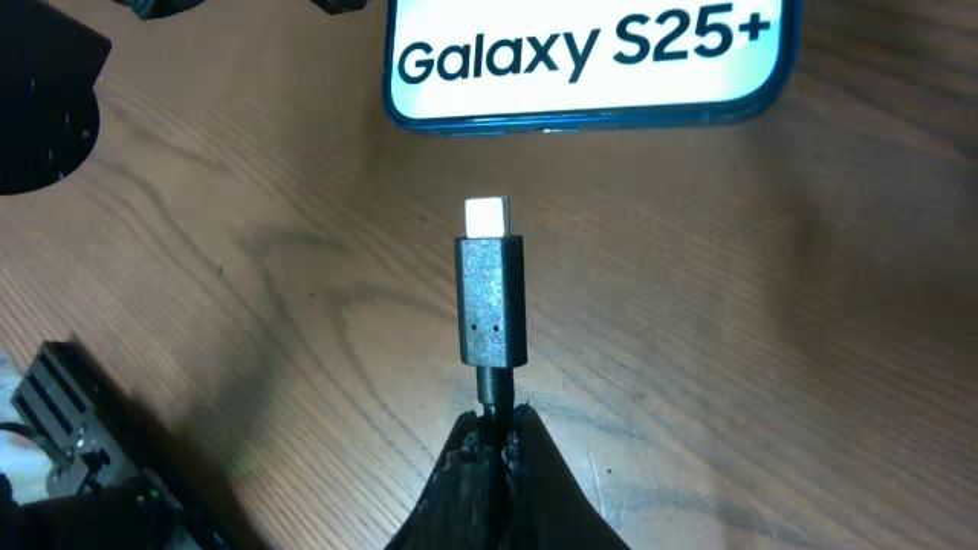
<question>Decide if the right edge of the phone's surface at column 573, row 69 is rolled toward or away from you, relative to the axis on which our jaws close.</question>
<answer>toward</answer>
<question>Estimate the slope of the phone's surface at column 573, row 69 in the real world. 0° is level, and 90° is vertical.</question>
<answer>8 degrees</answer>
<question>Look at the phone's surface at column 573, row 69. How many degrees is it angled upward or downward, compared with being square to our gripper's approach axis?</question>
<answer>27 degrees up</answer>
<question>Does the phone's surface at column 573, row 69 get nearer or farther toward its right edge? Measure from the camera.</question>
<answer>nearer</answer>
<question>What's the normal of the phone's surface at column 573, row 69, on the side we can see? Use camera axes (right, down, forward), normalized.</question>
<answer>[-0.39, -0.04, -0.92]</answer>
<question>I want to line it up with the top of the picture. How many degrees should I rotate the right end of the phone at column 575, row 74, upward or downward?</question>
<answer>turn it 3 degrees down</answer>
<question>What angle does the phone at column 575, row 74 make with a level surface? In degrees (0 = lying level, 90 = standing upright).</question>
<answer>0 degrees</answer>
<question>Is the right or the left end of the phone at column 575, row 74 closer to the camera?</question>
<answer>right</answer>
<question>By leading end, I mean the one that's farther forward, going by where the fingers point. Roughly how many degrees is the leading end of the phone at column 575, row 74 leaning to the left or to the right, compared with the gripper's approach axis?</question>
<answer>66 degrees left</answer>
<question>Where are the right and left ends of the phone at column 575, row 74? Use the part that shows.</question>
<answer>column 794, row 64 and column 383, row 84</answer>
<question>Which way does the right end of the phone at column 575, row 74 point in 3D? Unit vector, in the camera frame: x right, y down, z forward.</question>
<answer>[0.91, 0.11, -0.39]</answer>
